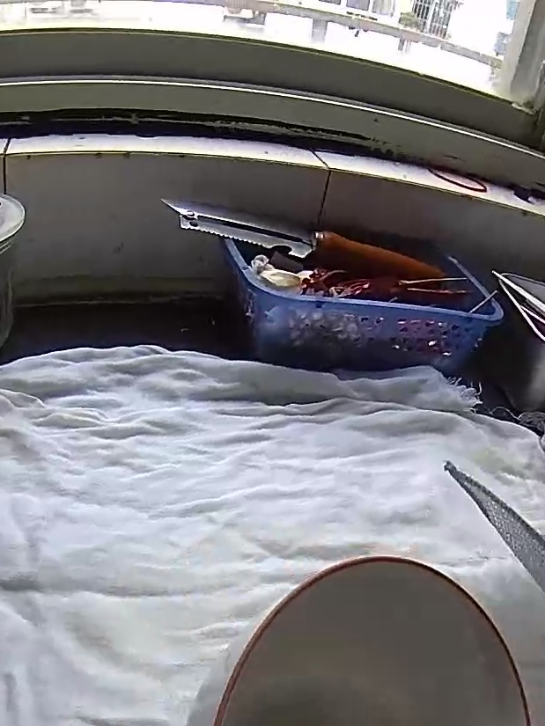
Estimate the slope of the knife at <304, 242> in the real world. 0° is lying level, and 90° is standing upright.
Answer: 6 degrees
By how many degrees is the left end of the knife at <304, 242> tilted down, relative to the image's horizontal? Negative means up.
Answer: -14
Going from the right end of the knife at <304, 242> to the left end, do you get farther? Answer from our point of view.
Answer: no
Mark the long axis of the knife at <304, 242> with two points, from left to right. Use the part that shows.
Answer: <160, 211> and <445, 284>
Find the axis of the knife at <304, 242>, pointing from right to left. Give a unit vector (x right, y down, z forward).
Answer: x=-0.95, y=-0.19, z=-0.24
